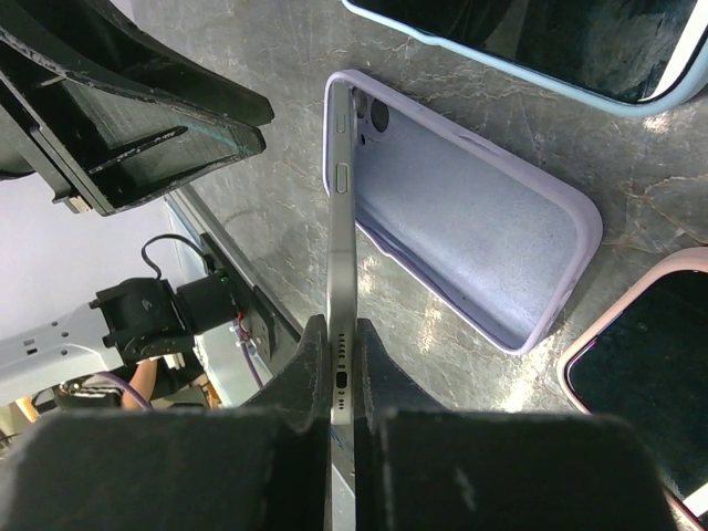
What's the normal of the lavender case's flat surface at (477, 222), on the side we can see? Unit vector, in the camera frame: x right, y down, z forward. [-0.81, 0.32, -0.49]
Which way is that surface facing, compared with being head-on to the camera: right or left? left
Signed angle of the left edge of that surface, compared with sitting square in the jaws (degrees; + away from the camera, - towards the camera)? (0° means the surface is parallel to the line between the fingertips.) 55
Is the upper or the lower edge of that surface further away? lower
